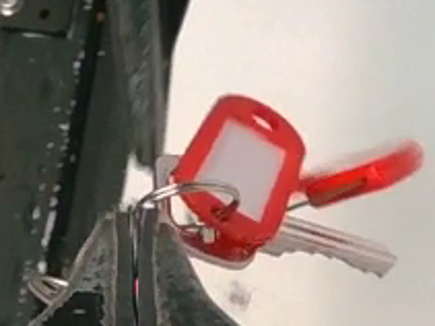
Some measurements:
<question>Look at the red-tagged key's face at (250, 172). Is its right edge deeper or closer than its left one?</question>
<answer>deeper</answer>
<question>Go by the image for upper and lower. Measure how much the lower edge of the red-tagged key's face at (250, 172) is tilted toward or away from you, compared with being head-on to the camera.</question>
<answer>toward by 53°</answer>
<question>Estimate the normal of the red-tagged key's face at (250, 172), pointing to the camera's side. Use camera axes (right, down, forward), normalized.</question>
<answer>(0.21, -0.78, -0.59)</answer>
